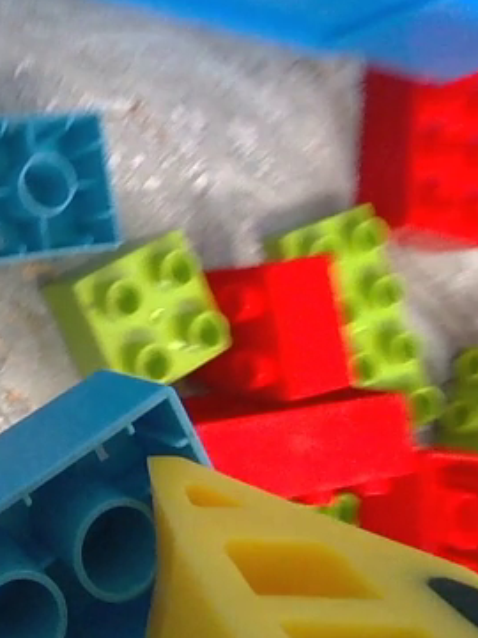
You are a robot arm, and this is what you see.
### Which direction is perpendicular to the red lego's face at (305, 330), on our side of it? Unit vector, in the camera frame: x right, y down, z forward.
x=0.61, y=-0.02, z=-0.79

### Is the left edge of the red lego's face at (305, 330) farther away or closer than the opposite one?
closer

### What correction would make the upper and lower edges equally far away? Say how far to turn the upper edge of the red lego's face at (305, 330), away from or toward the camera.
turn it 1° toward the camera

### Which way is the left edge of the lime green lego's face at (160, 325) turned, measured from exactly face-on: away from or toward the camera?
toward

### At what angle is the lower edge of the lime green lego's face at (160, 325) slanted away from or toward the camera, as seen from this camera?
1° toward

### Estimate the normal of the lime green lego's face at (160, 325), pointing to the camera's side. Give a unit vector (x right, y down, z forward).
x=0.59, y=-0.03, z=-0.81

